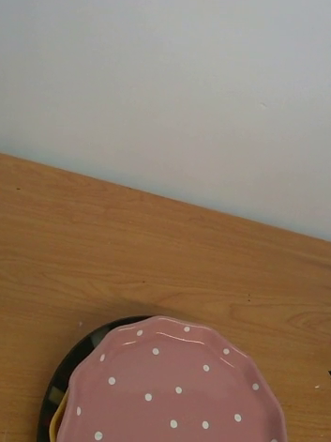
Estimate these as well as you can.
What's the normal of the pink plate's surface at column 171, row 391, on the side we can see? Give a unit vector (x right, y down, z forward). (0.31, -0.66, -0.69)
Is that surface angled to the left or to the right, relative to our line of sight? to the right
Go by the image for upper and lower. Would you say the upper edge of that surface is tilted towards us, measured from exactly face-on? no
